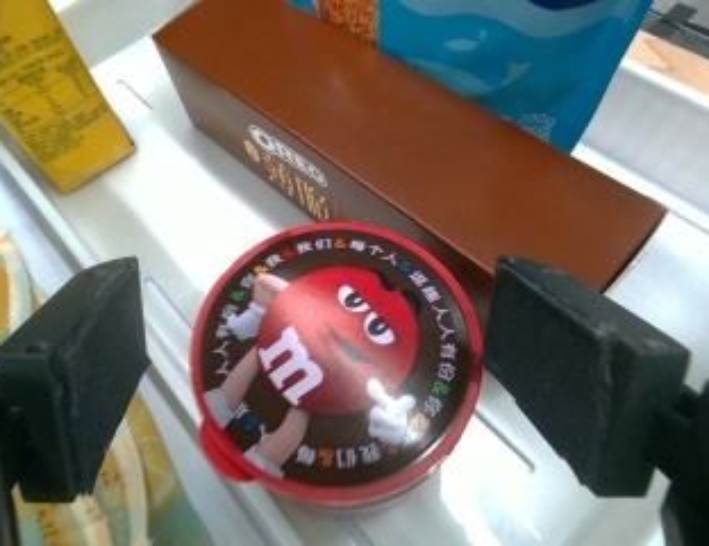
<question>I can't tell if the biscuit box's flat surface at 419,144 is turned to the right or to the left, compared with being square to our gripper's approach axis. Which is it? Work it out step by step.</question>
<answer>Normal (right, down, forward): (-0.03, -0.45, -0.89)
Fingers: (-0.13, -0.31, 0.94)
Result: to the left</answer>
